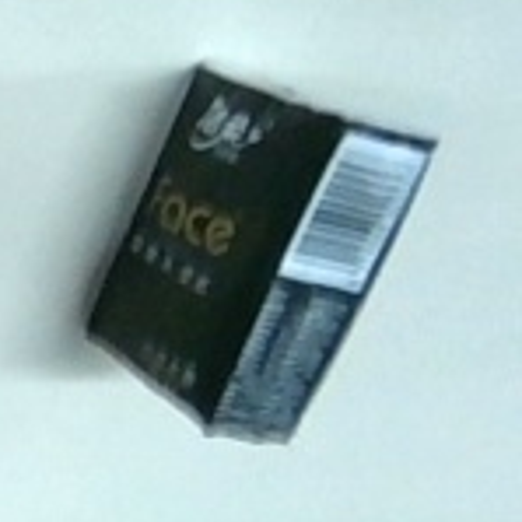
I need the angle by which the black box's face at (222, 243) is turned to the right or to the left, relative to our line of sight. To the left by 46 deg
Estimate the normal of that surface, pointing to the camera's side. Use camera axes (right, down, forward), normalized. (-0.70, -0.19, -0.69)
